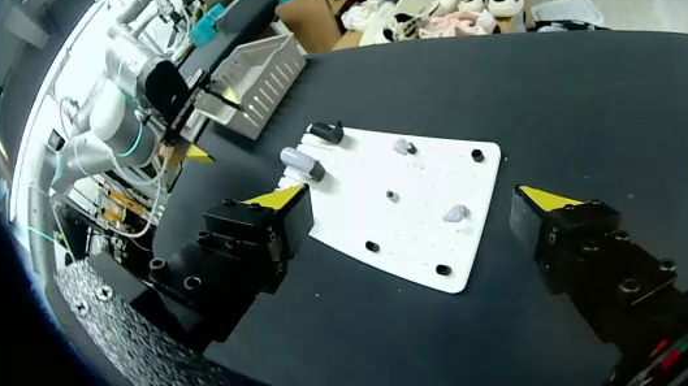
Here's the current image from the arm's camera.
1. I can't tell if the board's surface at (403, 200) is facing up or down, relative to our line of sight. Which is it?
up
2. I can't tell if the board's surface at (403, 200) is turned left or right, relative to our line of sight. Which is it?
left
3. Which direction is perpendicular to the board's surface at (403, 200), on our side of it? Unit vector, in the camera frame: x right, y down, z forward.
[-0.57, -0.36, -0.74]
